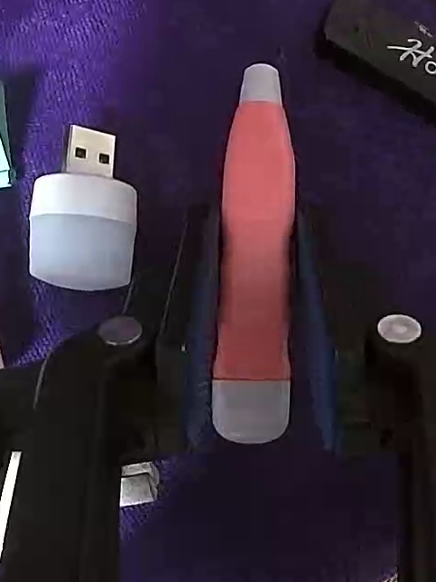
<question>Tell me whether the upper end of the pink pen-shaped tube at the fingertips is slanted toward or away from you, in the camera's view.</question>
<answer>Away</answer>
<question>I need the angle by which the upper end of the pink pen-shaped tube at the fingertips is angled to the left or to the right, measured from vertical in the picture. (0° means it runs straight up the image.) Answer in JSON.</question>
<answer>{"direction": "right", "degrees": 2}</answer>
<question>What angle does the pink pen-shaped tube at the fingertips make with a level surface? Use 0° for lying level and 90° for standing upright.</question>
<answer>1°</answer>
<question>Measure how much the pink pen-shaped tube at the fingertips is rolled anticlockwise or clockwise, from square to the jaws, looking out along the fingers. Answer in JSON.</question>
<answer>{"direction": "clockwise", "degrees": 3}</answer>
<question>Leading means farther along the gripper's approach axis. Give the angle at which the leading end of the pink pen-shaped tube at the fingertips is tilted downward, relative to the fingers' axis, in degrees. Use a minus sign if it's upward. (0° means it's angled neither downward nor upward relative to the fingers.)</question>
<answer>-49</answer>
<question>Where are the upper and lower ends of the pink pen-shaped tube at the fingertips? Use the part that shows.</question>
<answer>(261,64) and (248,443)</answer>
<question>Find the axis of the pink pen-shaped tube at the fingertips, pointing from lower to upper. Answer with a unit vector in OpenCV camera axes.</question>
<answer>(0.05, -1.00, 0.07)</answer>
